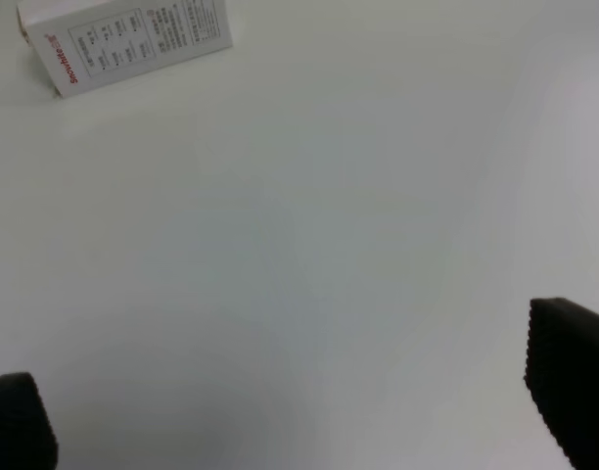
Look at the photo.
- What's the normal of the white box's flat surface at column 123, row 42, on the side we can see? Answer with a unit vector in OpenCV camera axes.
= x=0.42, y=0.78, z=-0.46
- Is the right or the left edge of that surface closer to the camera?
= Left.
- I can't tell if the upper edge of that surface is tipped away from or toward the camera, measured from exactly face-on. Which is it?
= Toward.
